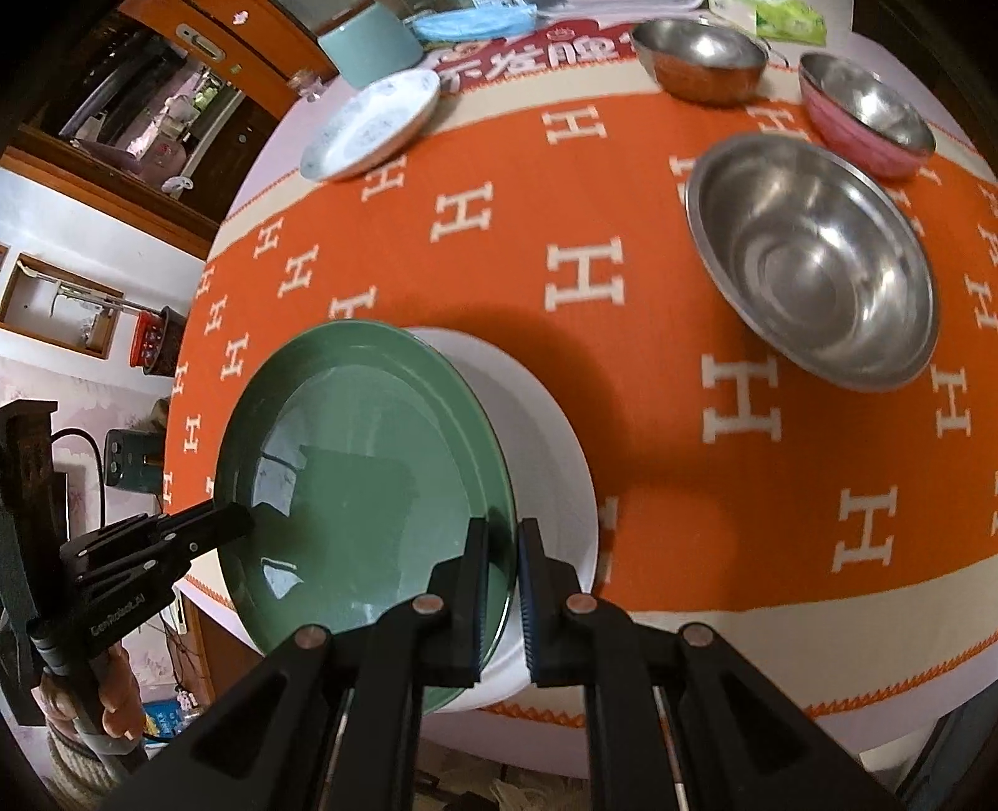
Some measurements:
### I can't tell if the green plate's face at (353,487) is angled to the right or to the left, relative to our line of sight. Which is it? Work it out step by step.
Normal (right, down, forward): x=-0.36, y=-0.16, z=-0.92
Result: to the left

